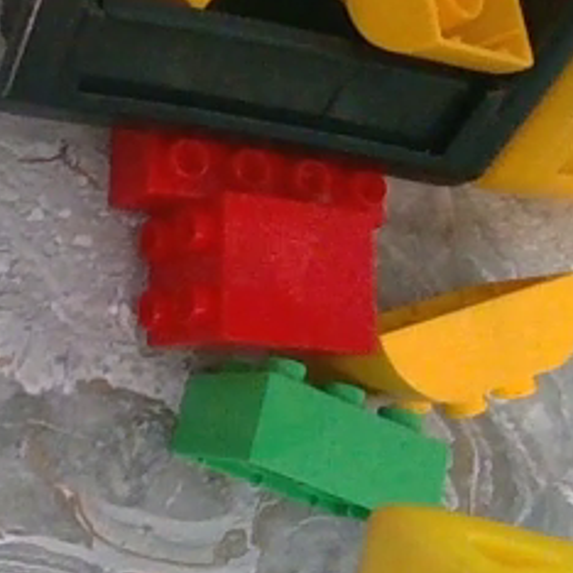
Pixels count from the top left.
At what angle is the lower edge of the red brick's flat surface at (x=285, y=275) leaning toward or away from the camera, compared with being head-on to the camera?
9 degrees toward the camera
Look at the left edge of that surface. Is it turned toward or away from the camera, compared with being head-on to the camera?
toward the camera
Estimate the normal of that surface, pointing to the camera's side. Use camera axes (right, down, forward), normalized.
x=0.59, y=-0.11, z=-0.80
